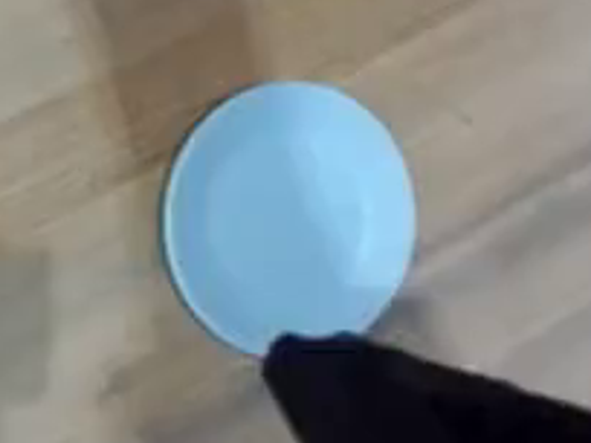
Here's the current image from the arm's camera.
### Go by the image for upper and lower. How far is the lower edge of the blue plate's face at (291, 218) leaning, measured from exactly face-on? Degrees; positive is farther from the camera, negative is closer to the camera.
-2

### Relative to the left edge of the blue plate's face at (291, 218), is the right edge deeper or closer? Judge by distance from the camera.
deeper

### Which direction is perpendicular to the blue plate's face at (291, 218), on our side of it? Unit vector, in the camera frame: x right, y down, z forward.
(0.56, -0.03, -0.83)

